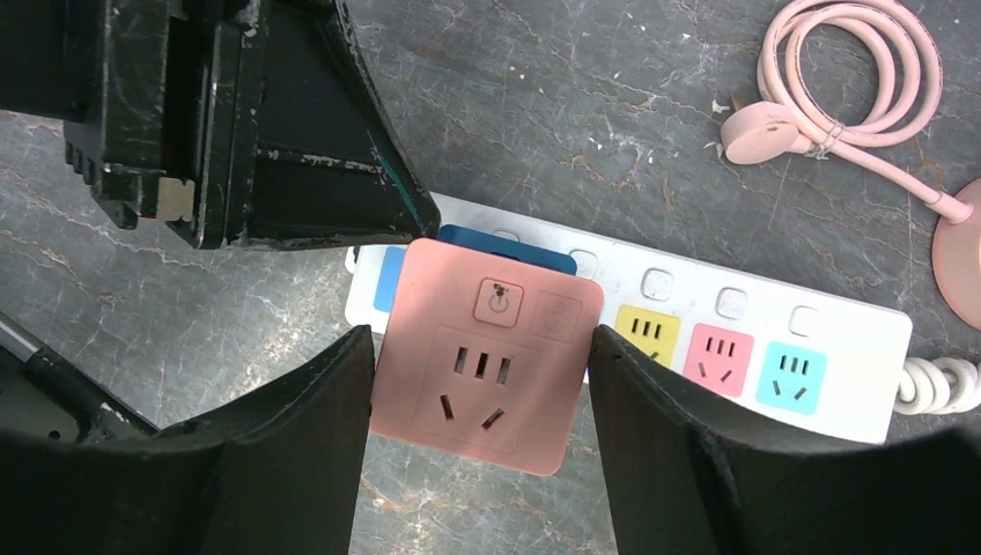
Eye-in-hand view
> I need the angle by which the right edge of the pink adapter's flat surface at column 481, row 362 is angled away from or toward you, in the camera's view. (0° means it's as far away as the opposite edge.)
1 deg away from me.
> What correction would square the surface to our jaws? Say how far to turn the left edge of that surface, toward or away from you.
Turn it 2 deg away from me.
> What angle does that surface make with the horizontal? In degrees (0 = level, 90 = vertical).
0 deg.
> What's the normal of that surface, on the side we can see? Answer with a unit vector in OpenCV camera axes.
x=0.04, y=0.00, z=-1.00
